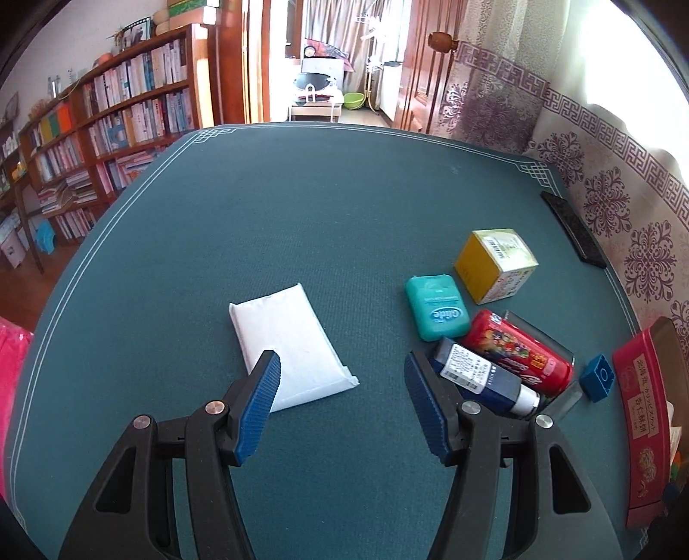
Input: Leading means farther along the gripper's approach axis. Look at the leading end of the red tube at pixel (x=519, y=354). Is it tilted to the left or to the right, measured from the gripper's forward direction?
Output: To the left.
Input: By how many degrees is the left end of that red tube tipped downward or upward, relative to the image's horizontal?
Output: Upward by 33°.
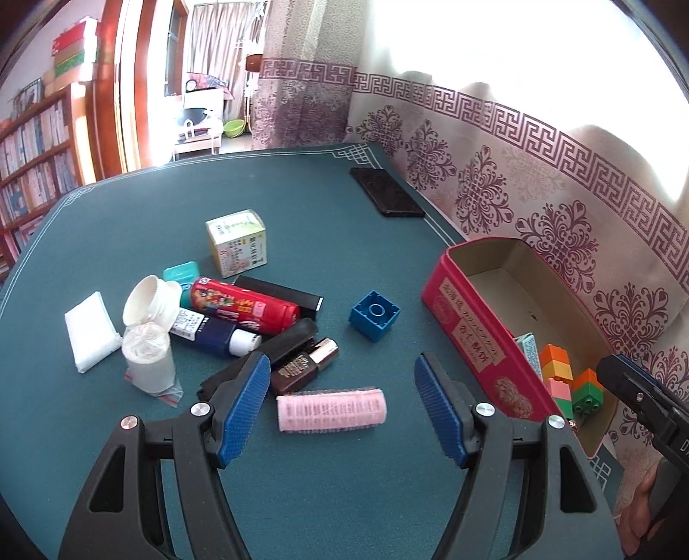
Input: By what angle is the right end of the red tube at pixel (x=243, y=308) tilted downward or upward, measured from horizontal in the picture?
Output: Downward by 18°.
